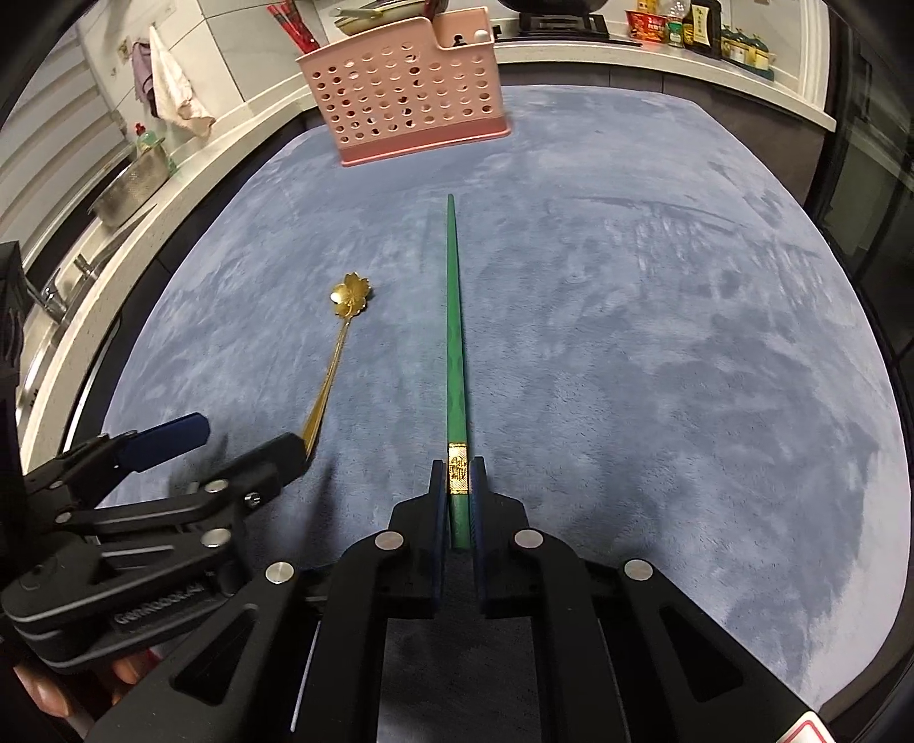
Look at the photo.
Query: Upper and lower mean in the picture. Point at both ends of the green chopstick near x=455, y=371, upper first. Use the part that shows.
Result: x=450, y=194 and x=460, y=549
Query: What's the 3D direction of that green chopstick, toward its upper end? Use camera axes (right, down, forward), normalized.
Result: [-0.03, -0.80, 0.60]
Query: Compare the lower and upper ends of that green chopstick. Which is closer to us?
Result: The lower end.
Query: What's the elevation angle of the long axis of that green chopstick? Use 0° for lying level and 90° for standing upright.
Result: 6 degrees.
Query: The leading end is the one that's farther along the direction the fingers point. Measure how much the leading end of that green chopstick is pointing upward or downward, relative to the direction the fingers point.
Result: 40 degrees upward.
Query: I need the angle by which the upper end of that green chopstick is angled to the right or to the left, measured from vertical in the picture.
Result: 2 degrees to the left.
